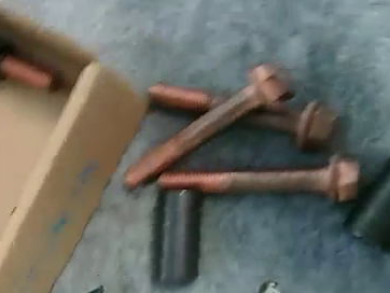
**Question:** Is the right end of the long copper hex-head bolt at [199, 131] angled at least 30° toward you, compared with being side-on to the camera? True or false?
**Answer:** False.

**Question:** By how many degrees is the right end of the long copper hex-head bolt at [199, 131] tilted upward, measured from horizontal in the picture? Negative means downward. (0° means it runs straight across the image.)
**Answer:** 34

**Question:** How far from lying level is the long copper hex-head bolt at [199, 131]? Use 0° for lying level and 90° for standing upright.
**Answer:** 13°.

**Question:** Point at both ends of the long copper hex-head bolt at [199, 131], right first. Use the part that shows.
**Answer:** [281, 75] and [124, 182]

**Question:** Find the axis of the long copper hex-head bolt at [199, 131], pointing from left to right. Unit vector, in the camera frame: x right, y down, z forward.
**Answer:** x=0.78, y=-0.51, z=-0.37

